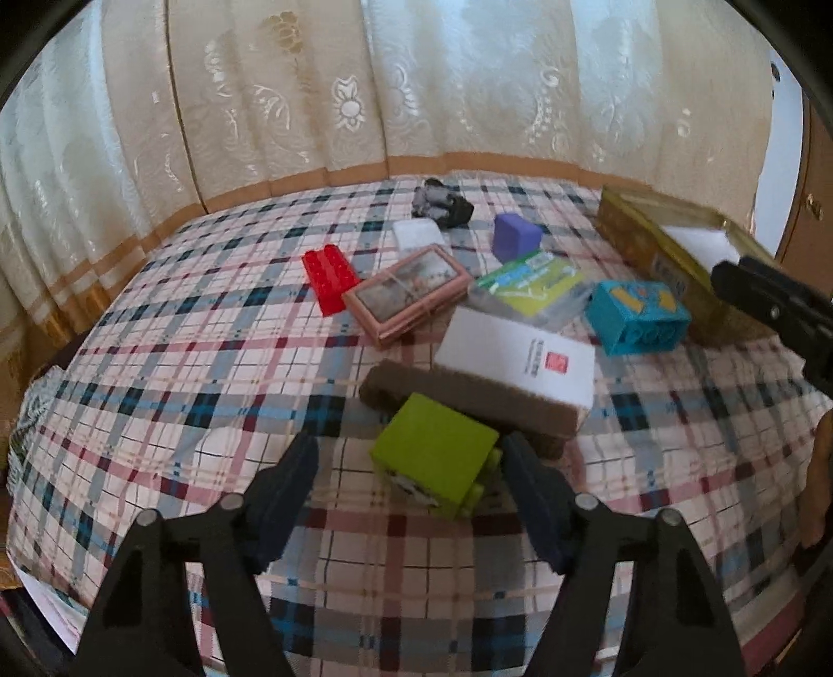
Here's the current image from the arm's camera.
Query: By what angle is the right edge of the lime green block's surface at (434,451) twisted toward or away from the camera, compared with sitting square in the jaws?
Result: 5 degrees toward
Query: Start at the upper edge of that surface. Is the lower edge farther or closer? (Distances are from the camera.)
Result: Closer
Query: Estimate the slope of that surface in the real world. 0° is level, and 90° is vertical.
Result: 2 degrees
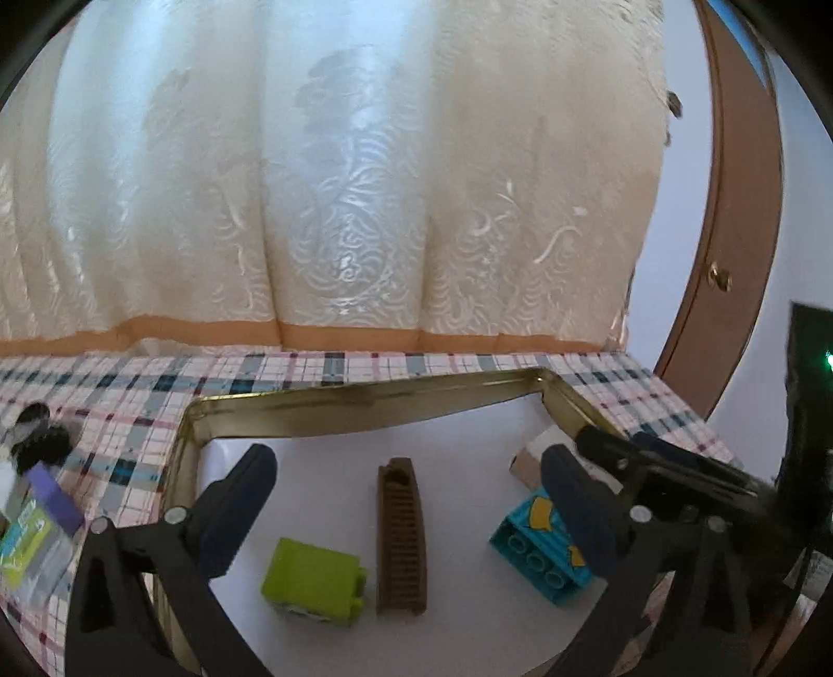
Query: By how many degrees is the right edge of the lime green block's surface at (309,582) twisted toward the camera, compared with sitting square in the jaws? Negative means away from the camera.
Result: -8
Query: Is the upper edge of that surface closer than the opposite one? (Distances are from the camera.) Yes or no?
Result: No
